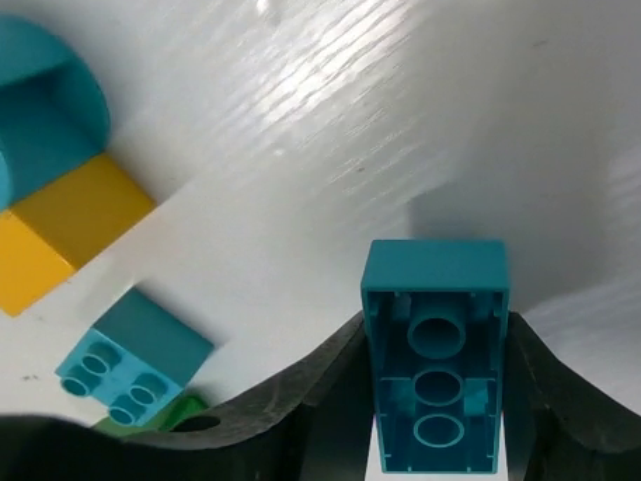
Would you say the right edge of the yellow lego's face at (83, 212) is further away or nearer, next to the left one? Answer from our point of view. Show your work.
Normal (right, down, forward): (0.71, -0.34, -0.61)
Result: further away
